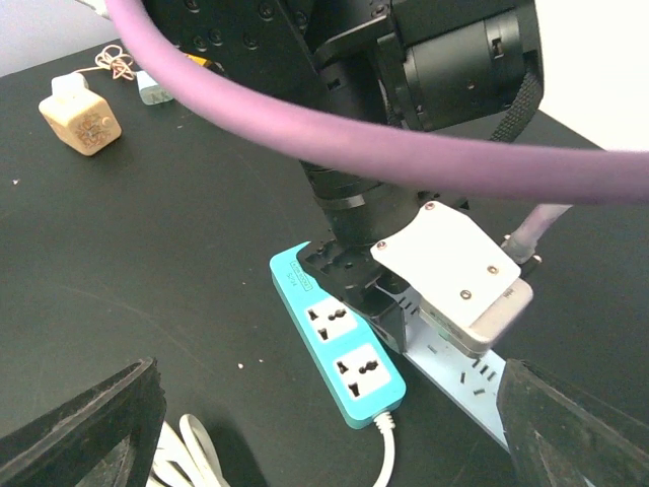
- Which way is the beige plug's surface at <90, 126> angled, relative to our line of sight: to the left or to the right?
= Right.
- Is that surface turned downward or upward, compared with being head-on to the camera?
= Down.
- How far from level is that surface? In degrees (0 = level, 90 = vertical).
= 89°.
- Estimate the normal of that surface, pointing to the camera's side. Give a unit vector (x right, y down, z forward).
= [0.80, 0.49, -0.36]
